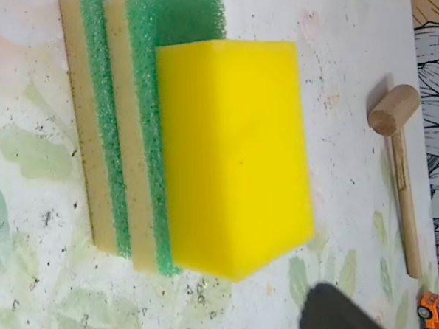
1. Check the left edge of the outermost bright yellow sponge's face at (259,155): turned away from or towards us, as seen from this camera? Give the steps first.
Normal (right, down, forward): [0.83, 0.04, -0.56]
Result: Towards us.
